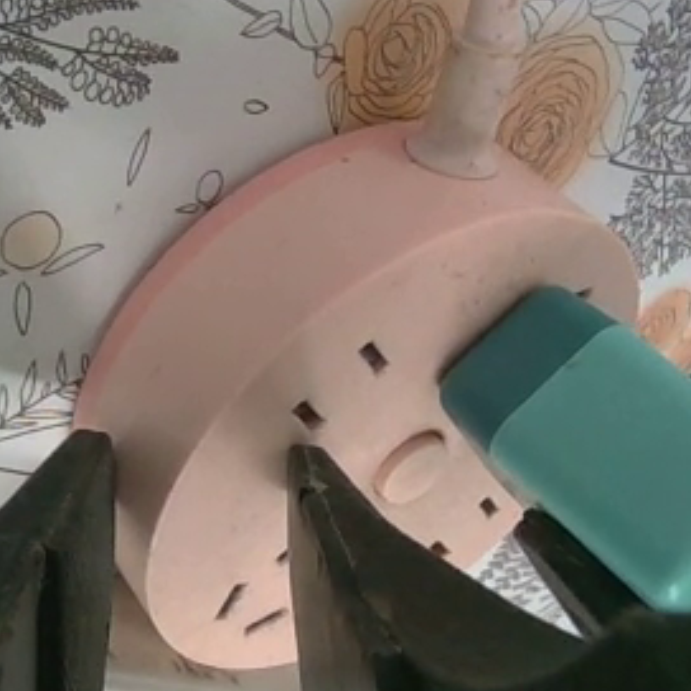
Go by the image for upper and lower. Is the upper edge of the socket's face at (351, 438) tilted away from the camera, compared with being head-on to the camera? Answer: No
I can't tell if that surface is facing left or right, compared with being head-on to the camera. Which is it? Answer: Right
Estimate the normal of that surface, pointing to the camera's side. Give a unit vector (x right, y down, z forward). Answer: (0.55, 0.59, -0.59)
